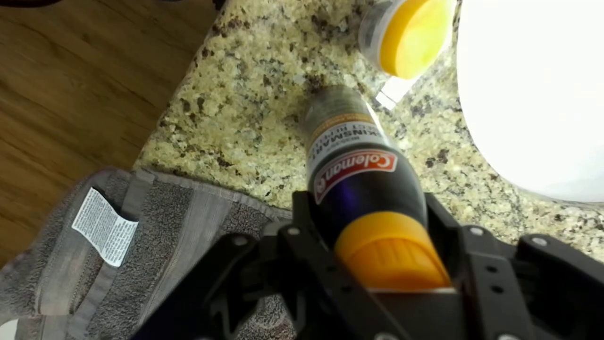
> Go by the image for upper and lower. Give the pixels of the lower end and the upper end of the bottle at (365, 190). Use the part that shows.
(406, 300) and (326, 88)
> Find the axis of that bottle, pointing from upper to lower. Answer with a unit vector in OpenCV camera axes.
x=0.09, y=0.57, z=-0.82
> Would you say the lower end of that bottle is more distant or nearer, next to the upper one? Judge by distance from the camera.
nearer
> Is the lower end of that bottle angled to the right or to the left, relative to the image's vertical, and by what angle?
right by 21 deg
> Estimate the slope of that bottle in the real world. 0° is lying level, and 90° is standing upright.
79 deg
